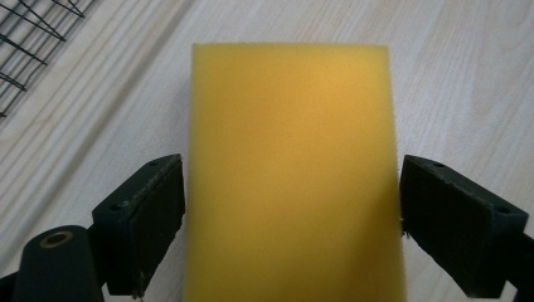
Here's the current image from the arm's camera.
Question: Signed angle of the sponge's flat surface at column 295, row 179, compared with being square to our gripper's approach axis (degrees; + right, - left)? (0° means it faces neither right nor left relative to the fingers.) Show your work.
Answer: Normal (right, down, forward): x=0.04, y=-0.12, z=-0.99
Fingers: x=0.00, y=-0.30, z=0.95
Result: 3

